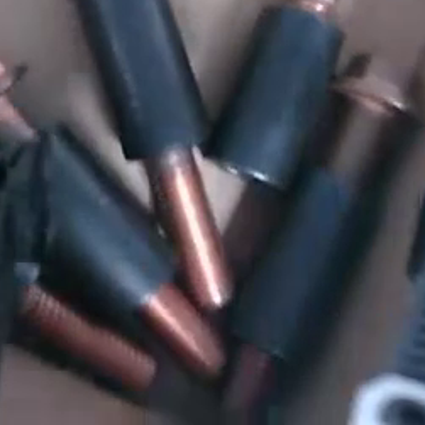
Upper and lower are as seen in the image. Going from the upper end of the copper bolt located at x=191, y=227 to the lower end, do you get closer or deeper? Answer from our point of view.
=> Deeper
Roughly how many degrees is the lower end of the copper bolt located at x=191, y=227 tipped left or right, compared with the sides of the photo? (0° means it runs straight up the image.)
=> Right by 21 degrees
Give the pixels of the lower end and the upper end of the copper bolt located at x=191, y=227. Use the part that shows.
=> x=221, y=307 and x=163, y=152
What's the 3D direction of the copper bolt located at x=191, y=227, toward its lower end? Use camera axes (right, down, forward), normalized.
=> (0.34, 0.92, 0.21)
